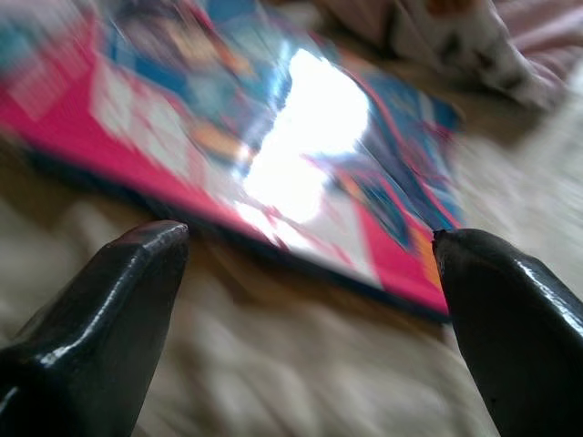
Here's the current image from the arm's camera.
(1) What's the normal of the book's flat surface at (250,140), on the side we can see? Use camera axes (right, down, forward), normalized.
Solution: x=0.41, y=-0.43, z=-0.80
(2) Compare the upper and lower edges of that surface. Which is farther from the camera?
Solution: upper
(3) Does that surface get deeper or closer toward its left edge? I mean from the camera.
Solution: closer
